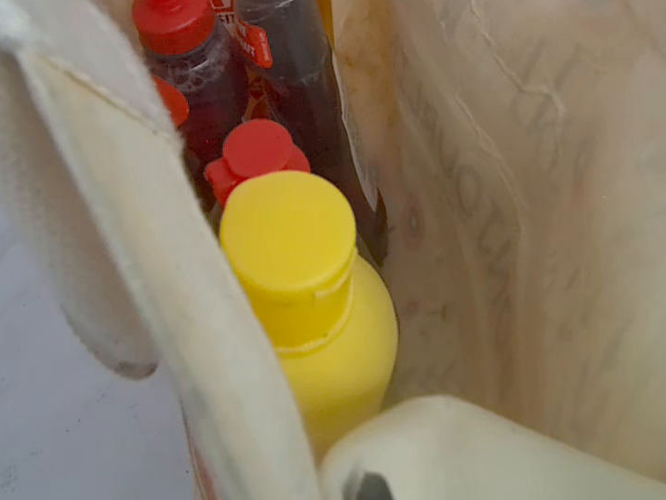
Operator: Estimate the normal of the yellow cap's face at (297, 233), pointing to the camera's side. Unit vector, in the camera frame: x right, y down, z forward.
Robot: x=-0.03, y=-0.39, z=-0.92
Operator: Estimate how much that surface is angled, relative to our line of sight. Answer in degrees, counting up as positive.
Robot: 24
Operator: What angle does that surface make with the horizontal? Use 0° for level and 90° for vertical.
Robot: 7 degrees
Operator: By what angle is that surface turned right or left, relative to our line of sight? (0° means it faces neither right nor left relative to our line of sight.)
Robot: left by 5 degrees
